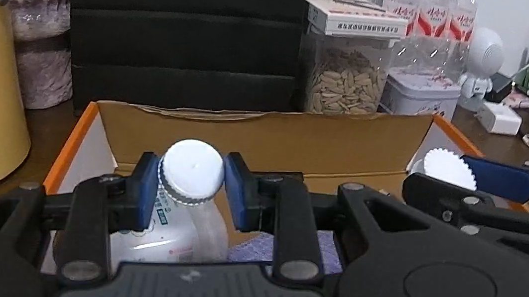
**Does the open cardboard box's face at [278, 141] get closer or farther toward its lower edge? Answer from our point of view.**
farther

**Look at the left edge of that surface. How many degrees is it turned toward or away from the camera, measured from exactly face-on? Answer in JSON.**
{"direction": "toward", "degrees": 12}

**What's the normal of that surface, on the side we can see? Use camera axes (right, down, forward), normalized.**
[0.14, 0.57, -0.81]

